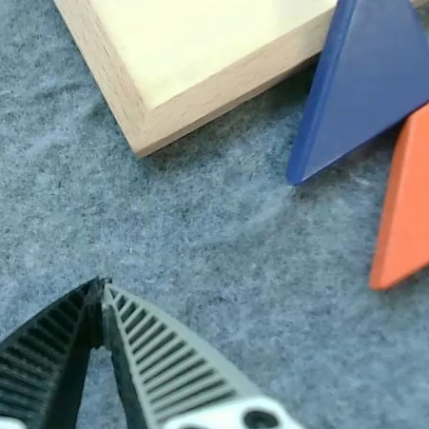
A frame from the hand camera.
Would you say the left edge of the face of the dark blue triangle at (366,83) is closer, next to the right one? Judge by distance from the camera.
Yes
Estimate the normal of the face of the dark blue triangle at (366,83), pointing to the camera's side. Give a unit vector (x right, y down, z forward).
(0.14, 0.15, -0.98)
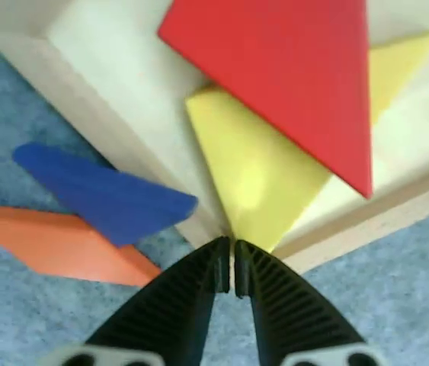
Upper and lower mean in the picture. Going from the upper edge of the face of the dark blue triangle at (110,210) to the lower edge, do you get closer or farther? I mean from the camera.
Farther
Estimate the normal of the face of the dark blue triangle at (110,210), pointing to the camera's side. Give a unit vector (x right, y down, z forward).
(-0.42, 0.61, -0.67)
